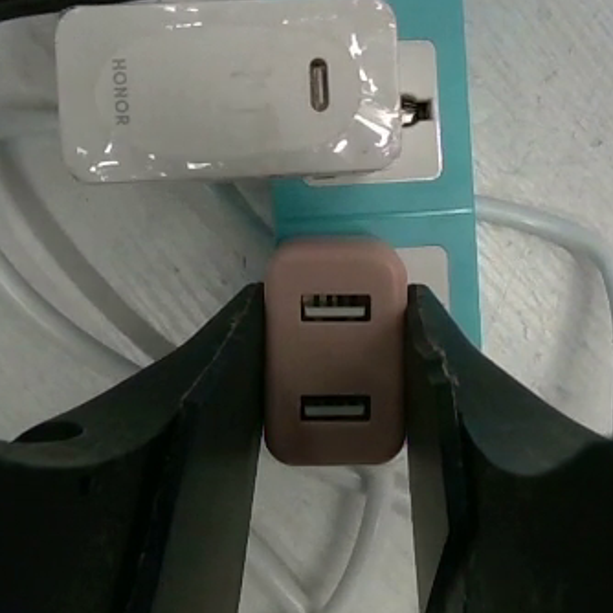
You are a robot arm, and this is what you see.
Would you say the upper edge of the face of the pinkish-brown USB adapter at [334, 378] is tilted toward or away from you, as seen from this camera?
Toward me.
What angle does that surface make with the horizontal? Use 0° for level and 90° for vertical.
5°.
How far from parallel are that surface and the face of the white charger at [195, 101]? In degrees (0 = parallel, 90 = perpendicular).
2°.
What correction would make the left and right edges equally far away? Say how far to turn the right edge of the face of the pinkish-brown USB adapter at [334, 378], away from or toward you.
Turn it 3° away from me.
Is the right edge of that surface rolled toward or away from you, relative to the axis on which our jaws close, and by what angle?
0°.
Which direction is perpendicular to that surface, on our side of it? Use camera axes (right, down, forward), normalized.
x=-0.08, y=0.21, z=-0.97
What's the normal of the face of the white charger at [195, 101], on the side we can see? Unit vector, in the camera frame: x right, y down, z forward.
x=-0.12, y=0.20, z=-0.97
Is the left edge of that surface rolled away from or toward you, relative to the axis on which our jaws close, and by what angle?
2° away from me.
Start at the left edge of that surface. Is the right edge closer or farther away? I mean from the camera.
Closer.
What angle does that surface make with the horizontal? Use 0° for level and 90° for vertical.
6°.
